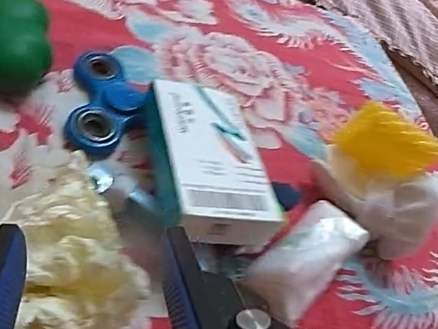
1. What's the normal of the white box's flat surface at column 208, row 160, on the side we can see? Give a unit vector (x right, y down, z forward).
(0.42, -0.66, -0.62)
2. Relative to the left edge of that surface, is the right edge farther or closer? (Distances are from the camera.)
farther
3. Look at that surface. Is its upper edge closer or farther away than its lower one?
farther away
